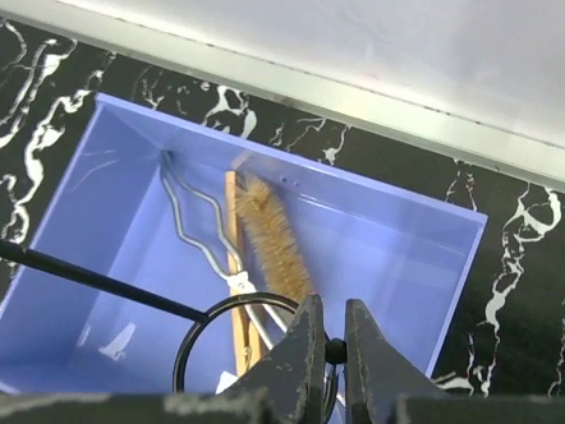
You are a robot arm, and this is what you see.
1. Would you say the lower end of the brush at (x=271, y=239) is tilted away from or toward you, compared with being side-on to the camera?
toward me
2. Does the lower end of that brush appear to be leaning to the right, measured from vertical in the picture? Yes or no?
yes
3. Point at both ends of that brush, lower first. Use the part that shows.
(x=298, y=303) and (x=245, y=174)
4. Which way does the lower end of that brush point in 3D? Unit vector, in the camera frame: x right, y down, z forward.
x=0.37, y=0.89, z=-0.27
